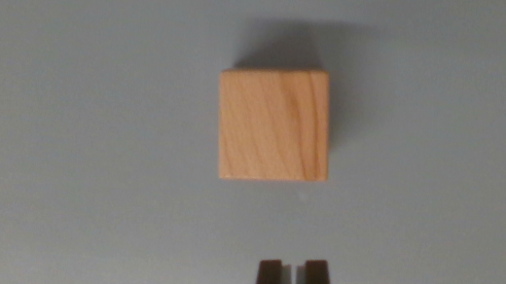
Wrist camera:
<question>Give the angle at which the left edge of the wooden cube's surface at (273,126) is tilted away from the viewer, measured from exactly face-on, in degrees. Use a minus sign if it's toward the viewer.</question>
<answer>2</answer>
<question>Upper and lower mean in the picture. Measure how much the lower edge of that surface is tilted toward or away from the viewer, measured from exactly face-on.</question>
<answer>8° away.</answer>
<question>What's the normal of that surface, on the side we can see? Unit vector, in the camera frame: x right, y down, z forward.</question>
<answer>x=-0.06, y=0.16, z=-0.99</answer>
